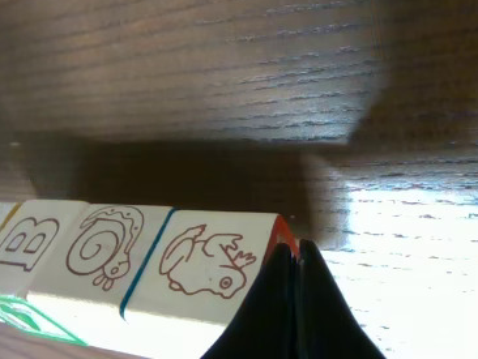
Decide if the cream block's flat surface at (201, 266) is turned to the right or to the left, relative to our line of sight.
to the left
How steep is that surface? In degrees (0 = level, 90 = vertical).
56 degrees
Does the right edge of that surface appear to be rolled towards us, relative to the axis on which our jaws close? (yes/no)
yes
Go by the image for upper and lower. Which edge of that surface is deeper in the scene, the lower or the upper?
the upper edge
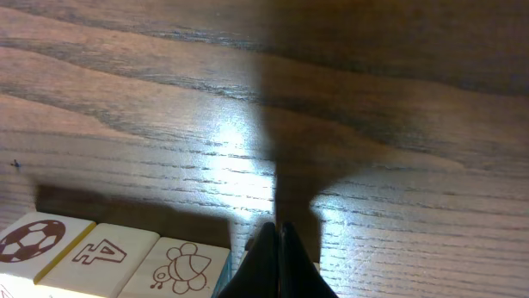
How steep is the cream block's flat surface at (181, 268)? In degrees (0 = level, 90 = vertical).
90 degrees
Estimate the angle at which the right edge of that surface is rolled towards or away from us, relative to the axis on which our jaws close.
away from us by 4 degrees
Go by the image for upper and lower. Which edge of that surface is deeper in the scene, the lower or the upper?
the upper edge
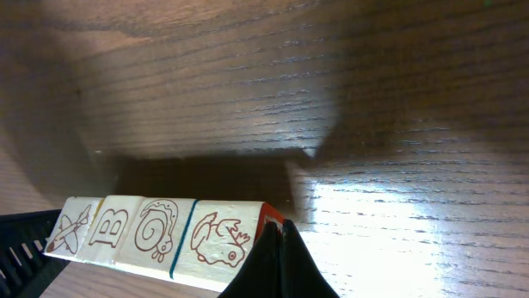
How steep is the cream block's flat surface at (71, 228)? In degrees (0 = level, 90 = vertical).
41 degrees
